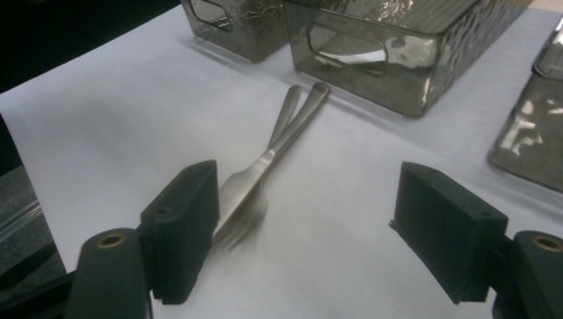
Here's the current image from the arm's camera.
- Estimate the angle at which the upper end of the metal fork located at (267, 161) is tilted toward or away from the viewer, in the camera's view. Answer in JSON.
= {"direction": "away", "degrees": 37}
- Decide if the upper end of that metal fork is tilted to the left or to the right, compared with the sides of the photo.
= Right.
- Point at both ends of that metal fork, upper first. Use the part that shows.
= (315, 78) and (217, 245)
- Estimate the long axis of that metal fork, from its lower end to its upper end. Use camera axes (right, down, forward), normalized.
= (0.40, -0.72, 0.57)
